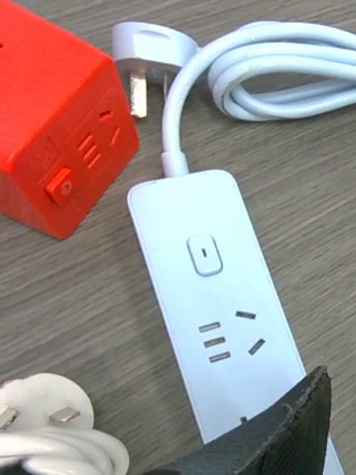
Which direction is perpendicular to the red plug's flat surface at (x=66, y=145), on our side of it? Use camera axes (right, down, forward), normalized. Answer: [0.84, 0.42, -0.34]
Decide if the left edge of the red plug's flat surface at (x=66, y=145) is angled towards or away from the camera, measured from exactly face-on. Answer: towards the camera
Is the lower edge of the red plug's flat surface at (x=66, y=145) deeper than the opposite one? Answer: yep
